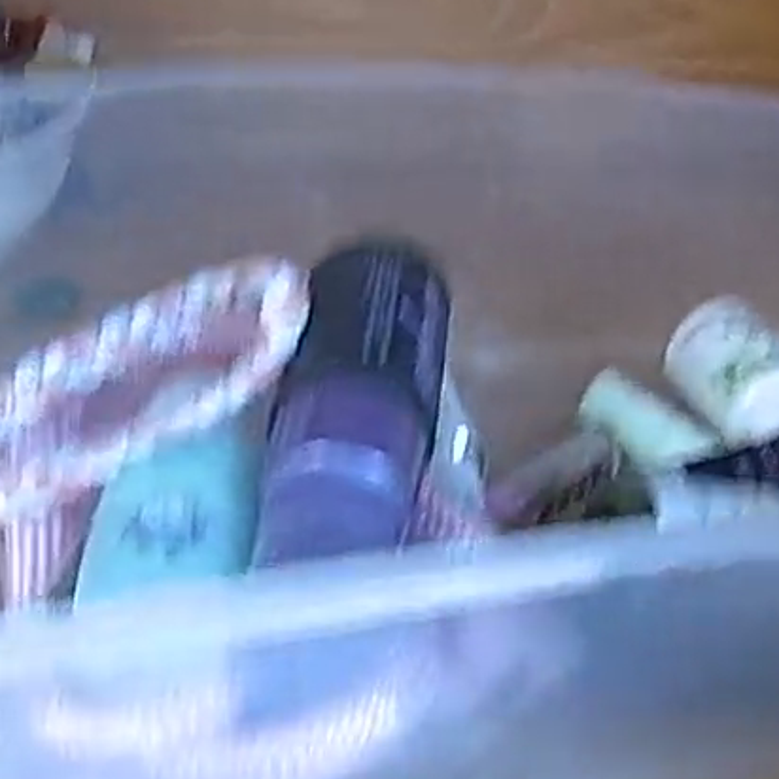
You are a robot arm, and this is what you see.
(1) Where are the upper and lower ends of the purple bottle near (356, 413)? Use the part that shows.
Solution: (398, 242) and (314, 584)
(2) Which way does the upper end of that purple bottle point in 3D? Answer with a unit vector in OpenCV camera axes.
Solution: x=0.15, y=-0.66, z=0.74
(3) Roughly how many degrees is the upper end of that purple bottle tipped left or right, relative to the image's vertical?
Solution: right by 14°
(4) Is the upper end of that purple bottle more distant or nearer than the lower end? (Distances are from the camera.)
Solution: more distant
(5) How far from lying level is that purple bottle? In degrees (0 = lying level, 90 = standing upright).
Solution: 8°
